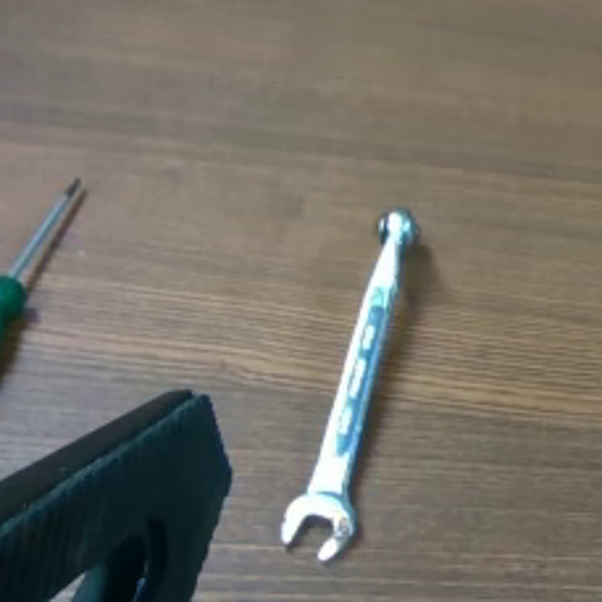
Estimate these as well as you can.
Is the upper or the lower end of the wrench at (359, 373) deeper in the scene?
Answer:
Upper.
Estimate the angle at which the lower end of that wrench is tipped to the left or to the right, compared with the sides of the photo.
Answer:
Left by 15°.
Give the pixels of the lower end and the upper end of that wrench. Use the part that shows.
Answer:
(310, 559) and (403, 208)
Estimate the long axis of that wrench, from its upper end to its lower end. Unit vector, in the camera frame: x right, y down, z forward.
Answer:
[-0.23, 0.75, -0.61]
